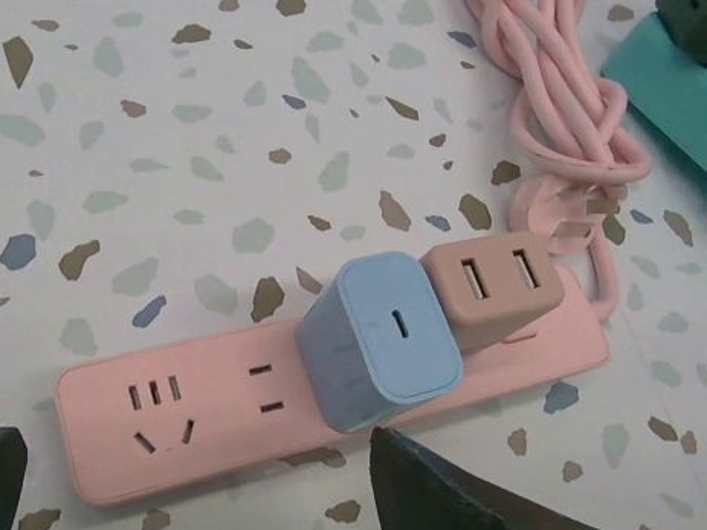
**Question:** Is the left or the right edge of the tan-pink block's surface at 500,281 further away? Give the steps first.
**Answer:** Normal (right, down, forward): [0.32, -0.44, -0.84]
Result: The right edge

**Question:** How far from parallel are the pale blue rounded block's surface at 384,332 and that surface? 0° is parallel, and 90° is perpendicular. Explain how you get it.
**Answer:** Normal (right, down, forward): [0.31, -0.41, -0.86]
Other normal: [0.32, -0.44, -0.84]
Result: 2 deg

